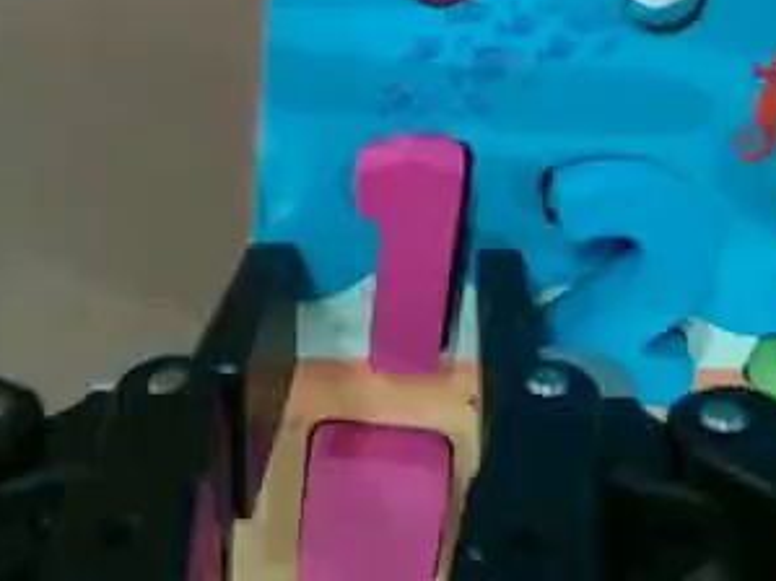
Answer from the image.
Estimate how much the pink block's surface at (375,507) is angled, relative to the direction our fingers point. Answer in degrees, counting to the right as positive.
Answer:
-1
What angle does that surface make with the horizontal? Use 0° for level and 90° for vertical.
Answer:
1°
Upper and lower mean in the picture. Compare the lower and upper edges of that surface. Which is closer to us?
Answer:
The upper edge
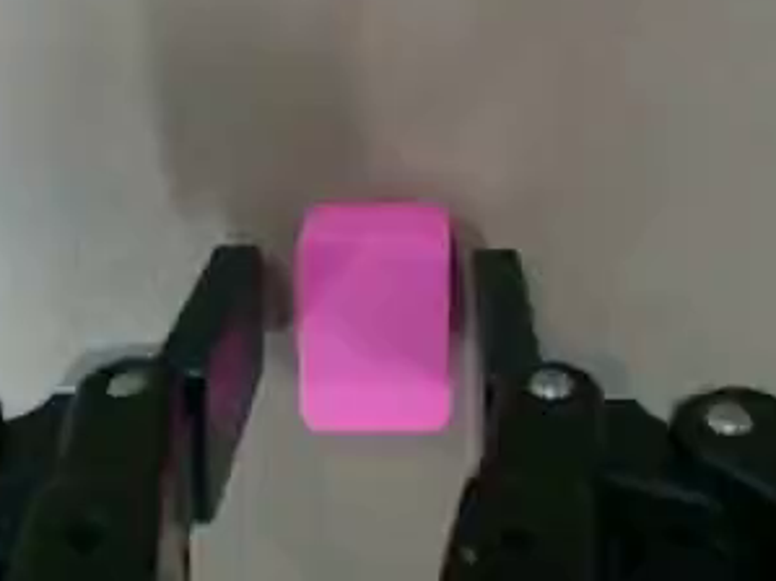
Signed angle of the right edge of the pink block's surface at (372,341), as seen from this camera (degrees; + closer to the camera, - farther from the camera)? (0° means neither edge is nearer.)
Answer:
3
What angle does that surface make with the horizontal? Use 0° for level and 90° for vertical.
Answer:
8°
